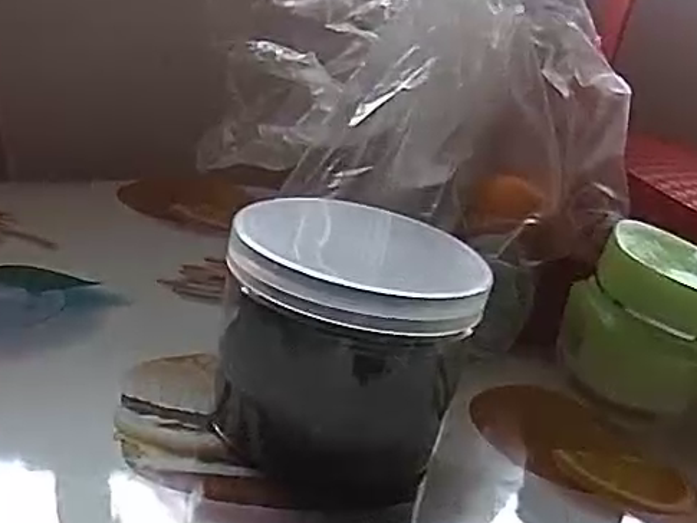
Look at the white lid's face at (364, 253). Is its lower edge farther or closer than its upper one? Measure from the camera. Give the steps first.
Normal (right, down, forward): x=0.22, y=-0.89, z=-0.39
Result: Closer.
